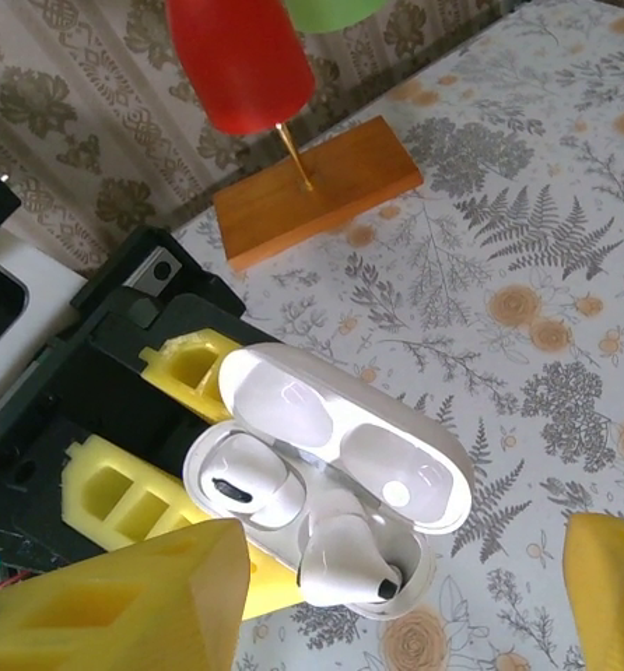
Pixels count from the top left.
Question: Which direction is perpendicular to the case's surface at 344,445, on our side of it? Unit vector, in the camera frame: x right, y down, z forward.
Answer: x=-0.54, y=0.31, z=-0.78

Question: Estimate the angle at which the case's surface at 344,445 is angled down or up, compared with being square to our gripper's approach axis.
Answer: Up by 6 degrees.

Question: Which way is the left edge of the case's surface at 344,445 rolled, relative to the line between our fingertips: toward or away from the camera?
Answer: Away from the camera.

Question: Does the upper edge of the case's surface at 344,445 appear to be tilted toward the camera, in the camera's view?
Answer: Yes.

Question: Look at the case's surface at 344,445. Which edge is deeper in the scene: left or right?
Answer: The left edge.

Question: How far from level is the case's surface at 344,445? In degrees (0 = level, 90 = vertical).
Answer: 52 degrees.

